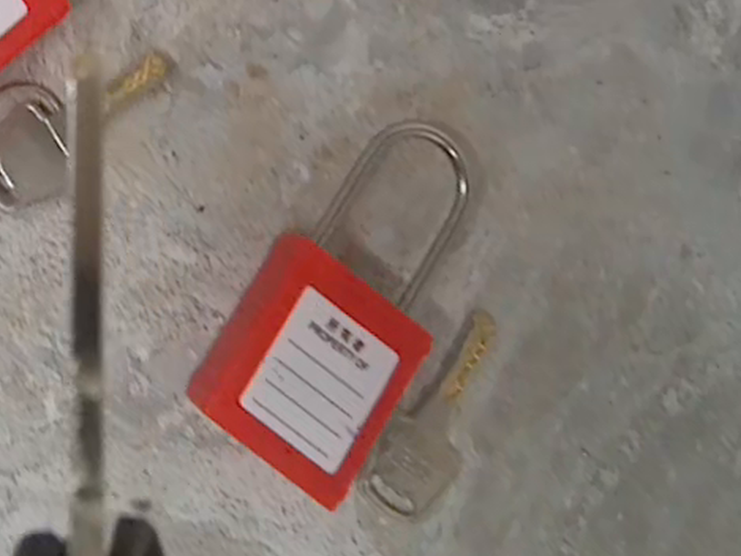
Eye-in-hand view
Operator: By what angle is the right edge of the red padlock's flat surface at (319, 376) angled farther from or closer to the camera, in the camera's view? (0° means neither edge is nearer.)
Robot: 19° farther from the camera
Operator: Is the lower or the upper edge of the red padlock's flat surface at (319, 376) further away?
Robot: The lower edge
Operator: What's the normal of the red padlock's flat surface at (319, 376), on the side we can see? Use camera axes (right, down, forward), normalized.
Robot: [0.36, 0.11, -0.92]
